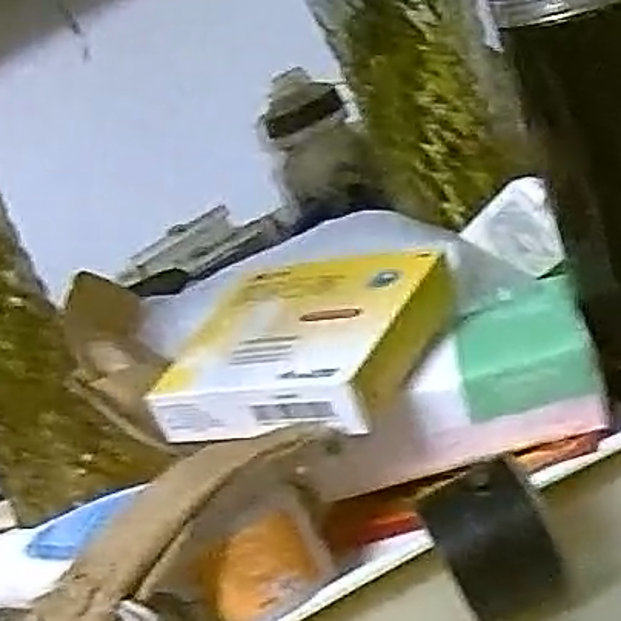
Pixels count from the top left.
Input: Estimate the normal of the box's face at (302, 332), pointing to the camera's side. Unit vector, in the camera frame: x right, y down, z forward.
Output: [-0.37, -0.81, -0.46]
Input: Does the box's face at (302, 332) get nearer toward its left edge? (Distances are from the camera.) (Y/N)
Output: N
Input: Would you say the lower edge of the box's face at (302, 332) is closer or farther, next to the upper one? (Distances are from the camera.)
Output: closer
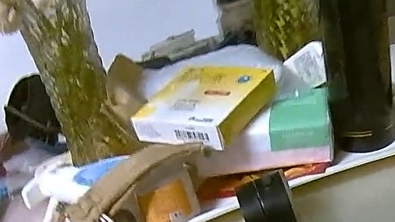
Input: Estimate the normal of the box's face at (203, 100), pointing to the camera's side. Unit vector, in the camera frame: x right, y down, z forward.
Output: [-0.30, -0.82, -0.50]
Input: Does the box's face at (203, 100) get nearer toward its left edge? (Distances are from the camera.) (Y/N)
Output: N
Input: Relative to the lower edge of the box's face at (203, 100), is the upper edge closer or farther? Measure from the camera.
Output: farther
